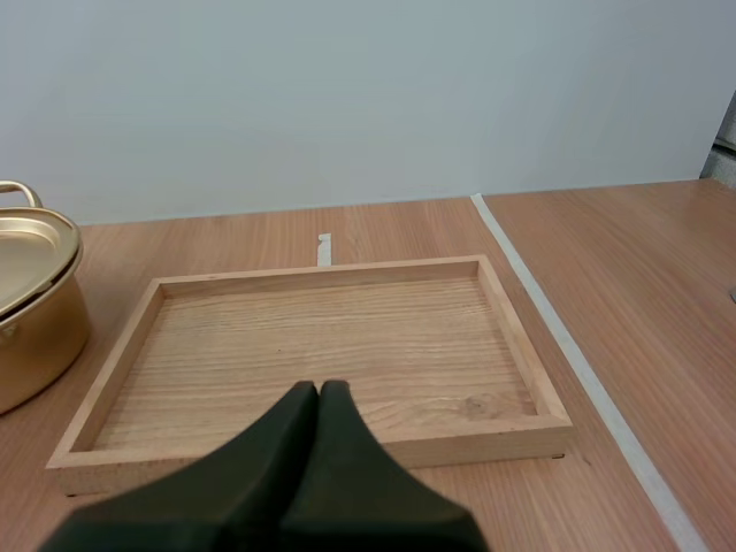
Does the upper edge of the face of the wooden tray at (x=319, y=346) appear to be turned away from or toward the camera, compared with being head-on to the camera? Away
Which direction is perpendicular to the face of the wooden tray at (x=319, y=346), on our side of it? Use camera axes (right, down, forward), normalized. [-0.05, -0.81, -0.58]
